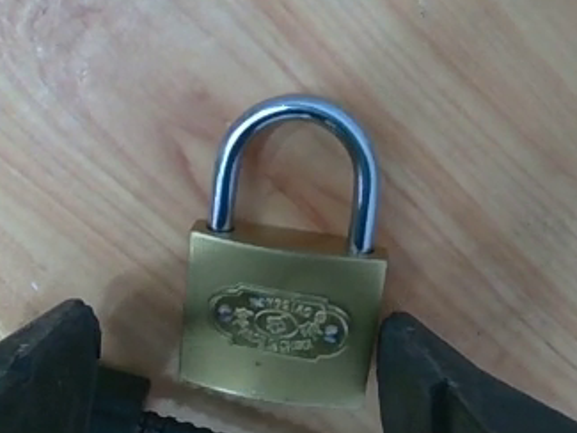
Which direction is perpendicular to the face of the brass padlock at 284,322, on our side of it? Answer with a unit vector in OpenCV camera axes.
(-0.10, 0.29, -0.95)
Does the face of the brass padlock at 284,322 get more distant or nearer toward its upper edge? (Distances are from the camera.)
Nearer.
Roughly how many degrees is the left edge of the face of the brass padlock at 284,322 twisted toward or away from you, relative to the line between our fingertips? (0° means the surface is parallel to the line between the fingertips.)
7 degrees away from me.
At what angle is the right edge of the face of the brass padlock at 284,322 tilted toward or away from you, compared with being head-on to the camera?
7 degrees toward me.
